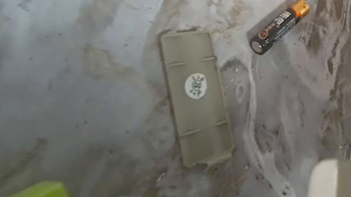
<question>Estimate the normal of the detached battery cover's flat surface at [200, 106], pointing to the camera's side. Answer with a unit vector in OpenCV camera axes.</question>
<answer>[0.36, -0.11, -0.93]</answer>
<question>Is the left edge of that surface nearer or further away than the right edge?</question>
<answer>Nearer</answer>
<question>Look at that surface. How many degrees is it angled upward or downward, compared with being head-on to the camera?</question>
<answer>6° up</answer>
